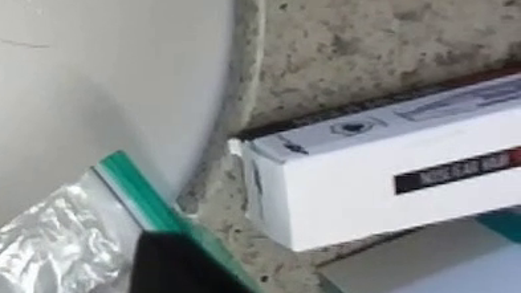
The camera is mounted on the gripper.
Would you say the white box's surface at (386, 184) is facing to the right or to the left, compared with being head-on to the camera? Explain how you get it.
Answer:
Normal (right, down, forward): (0.41, 0.31, -0.86)
Result: right
